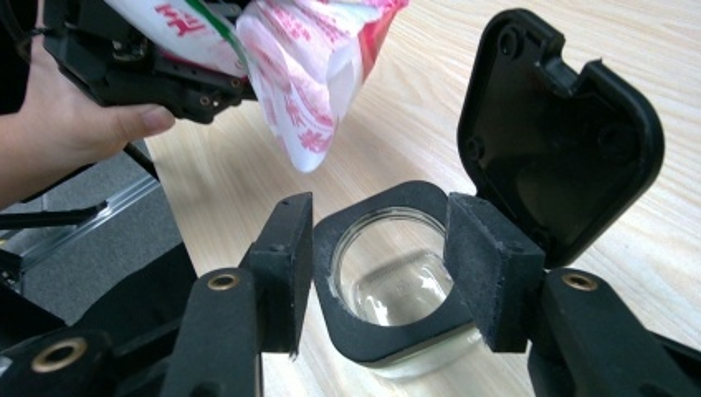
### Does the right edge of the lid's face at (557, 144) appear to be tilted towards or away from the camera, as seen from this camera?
towards

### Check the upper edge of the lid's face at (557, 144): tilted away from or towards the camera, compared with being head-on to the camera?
towards

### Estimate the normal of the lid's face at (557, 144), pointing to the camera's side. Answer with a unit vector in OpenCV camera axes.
[-0.95, 0.28, -0.10]

